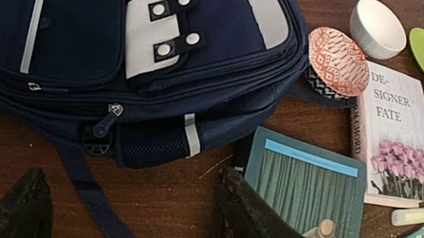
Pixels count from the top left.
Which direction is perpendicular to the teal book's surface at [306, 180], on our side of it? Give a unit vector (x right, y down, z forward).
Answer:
(0.32, -0.38, -0.87)
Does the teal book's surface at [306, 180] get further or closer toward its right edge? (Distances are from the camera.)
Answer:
further
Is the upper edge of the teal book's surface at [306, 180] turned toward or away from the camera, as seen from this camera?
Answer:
away from the camera
